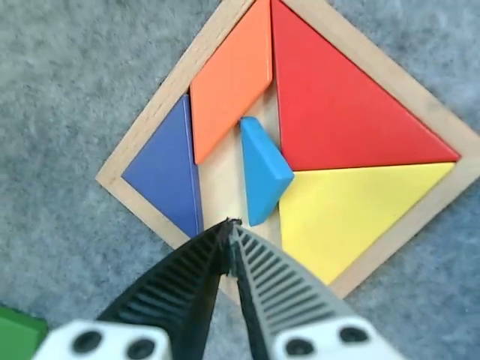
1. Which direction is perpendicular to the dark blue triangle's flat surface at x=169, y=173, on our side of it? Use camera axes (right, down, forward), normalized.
x=-0.19, y=0.18, z=-0.96
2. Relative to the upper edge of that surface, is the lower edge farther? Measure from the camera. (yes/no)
yes
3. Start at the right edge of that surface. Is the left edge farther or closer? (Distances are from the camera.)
farther
